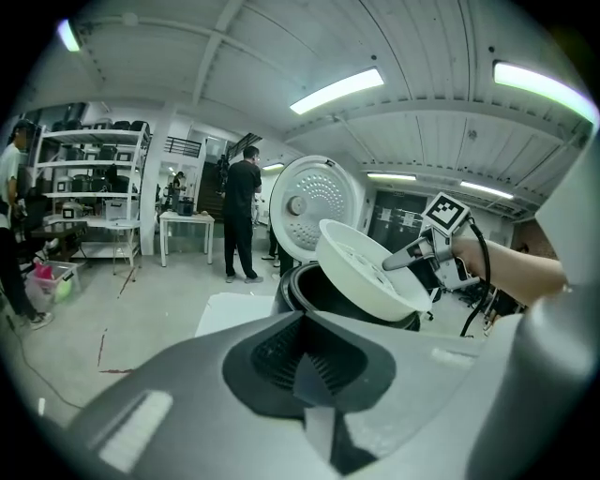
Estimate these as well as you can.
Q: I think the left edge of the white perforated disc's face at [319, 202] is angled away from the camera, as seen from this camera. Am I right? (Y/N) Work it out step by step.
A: Normal (right, down, forward): [0.52, 0.23, -0.83]
Result: N
